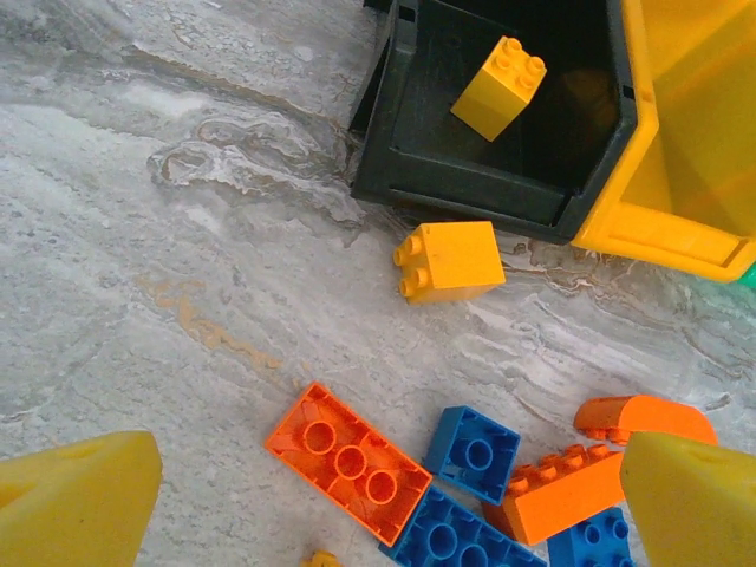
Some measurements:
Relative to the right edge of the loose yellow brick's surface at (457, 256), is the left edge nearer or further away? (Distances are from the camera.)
nearer

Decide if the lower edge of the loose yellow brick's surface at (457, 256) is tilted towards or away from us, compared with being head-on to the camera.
towards

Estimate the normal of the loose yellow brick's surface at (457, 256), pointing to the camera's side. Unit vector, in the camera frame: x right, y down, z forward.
(0.30, -0.28, -0.91)

